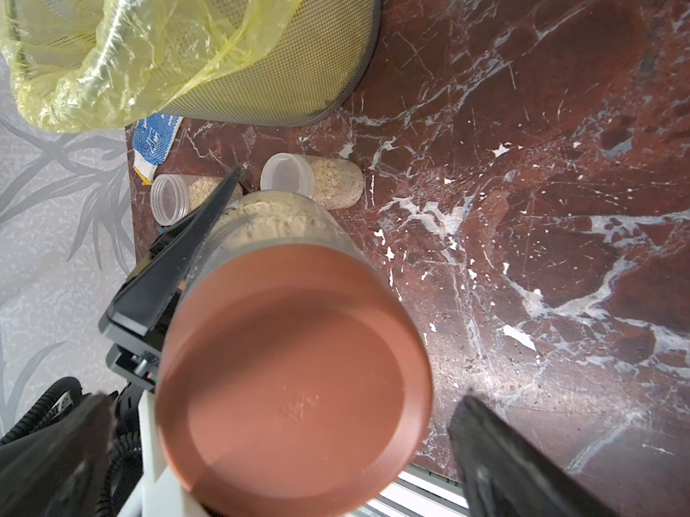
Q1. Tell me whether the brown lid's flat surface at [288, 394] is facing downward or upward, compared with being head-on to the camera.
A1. Down

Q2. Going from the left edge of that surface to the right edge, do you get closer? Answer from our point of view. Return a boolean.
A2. False

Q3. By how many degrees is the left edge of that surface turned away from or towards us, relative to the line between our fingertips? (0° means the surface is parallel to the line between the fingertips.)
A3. Towards by 6 deg

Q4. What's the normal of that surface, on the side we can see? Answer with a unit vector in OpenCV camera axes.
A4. x=0.28, y=0.33, z=-0.90

